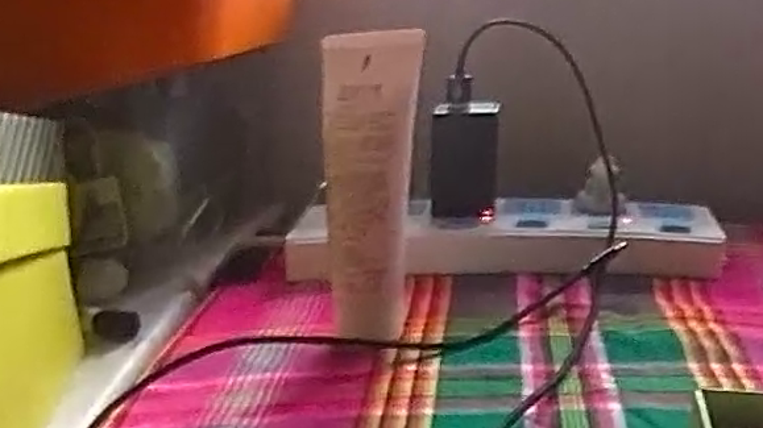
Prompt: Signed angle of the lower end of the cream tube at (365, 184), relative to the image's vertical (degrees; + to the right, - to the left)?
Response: -2

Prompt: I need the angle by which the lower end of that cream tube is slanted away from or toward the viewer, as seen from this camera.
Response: Away by 8°.

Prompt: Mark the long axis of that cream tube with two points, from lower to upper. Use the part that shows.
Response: (365, 340) and (375, 30)

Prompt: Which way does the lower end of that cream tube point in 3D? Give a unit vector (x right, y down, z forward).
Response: x=0.02, y=0.99, z=0.17

